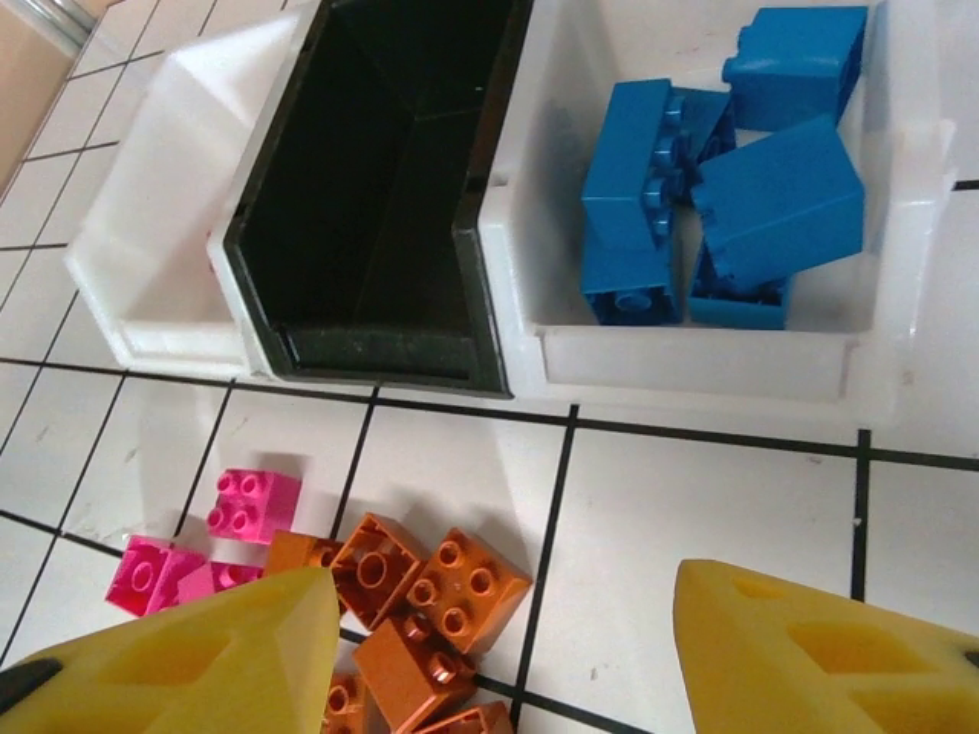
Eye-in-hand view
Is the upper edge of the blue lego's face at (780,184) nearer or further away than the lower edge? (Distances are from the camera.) Further away
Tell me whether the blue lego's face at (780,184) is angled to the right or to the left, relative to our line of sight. Left
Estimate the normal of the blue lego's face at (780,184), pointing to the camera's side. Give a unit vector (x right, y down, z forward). [-0.47, -0.38, -0.80]
